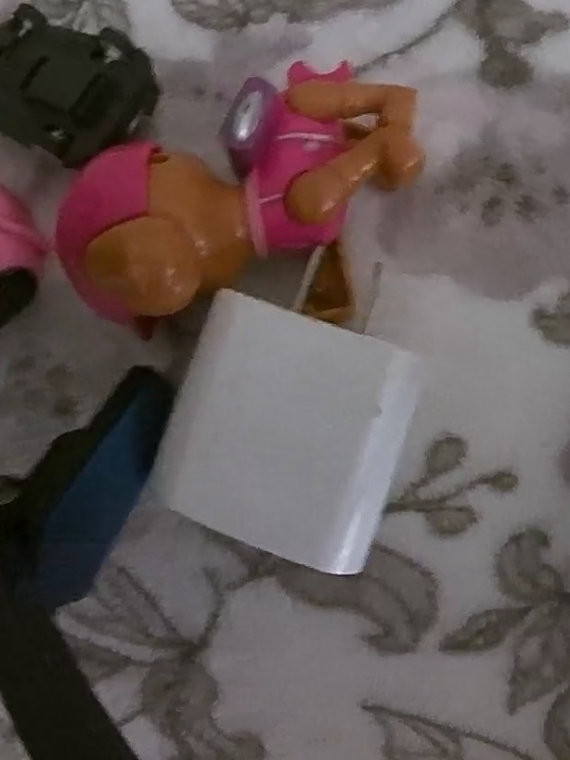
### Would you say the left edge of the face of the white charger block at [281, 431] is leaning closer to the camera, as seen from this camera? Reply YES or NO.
NO

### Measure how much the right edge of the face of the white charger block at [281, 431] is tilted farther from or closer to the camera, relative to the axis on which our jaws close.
Closer by 2°.

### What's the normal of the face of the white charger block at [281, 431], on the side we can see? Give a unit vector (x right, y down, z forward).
(-0.20, -0.04, -0.98)

